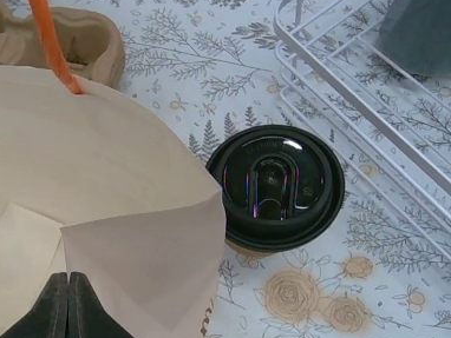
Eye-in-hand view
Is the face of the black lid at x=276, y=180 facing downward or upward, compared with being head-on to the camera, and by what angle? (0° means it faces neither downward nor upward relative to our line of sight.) 22 deg upward
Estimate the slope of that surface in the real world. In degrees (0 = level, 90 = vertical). 2 deg
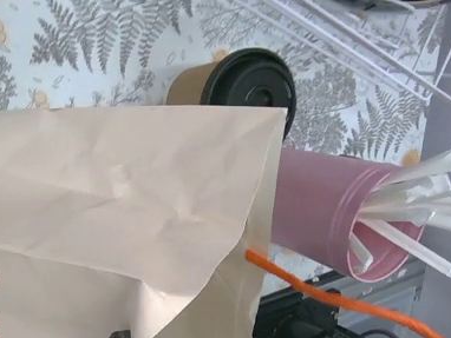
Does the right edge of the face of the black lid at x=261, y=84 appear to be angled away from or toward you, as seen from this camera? away from me
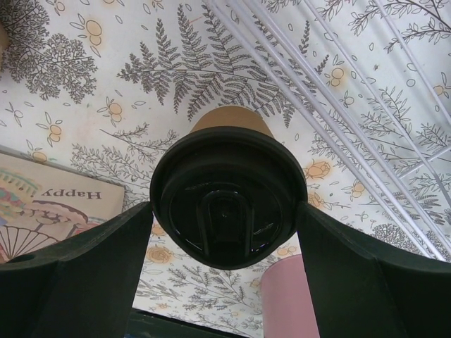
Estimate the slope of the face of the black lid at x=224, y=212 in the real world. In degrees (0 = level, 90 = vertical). 2 deg
